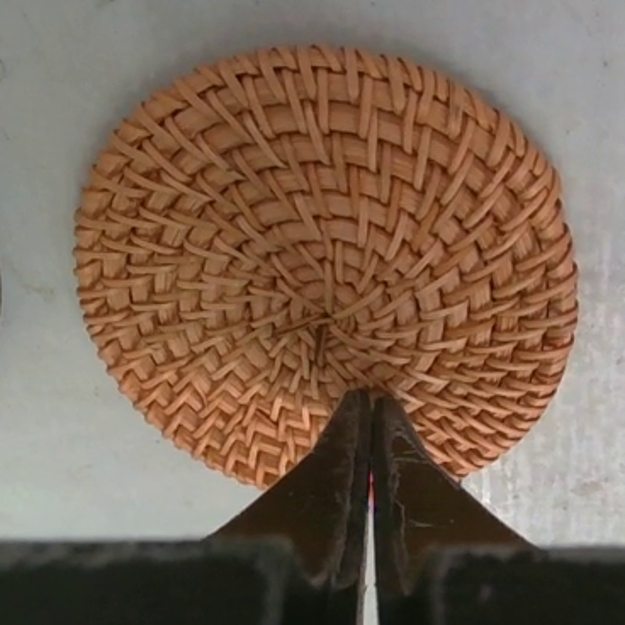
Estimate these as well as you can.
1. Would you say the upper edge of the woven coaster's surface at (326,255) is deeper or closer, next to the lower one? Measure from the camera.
Closer
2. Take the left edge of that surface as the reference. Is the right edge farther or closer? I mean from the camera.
Closer
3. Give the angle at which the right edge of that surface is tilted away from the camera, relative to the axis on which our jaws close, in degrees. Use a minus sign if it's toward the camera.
-5
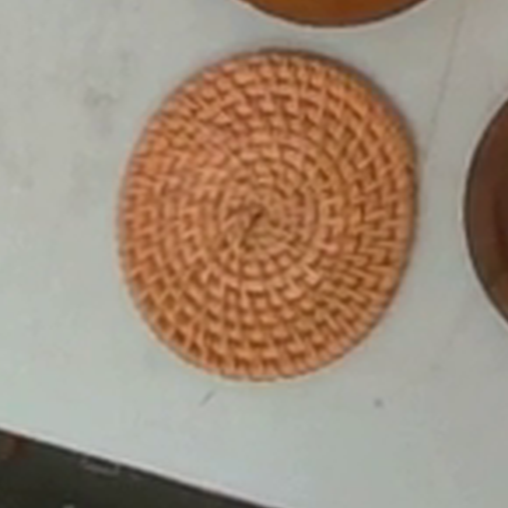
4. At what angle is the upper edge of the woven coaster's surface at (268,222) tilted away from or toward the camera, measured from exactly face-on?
Away from the camera by 5 deg
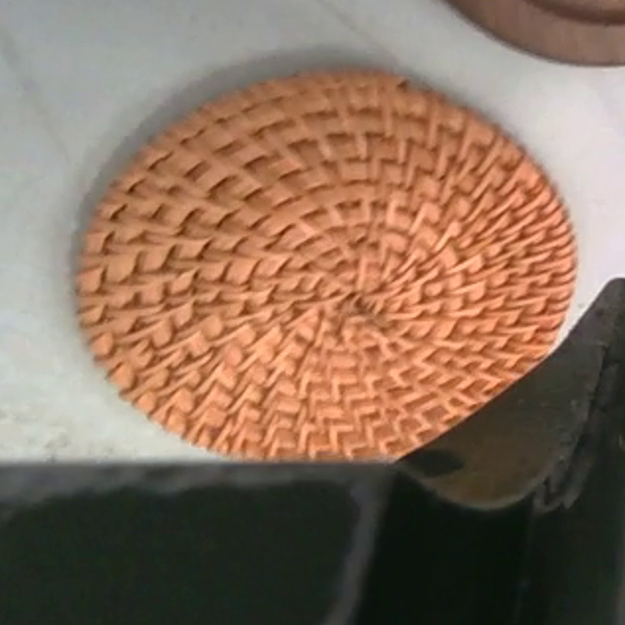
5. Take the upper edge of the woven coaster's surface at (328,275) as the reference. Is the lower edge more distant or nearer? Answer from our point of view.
More distant
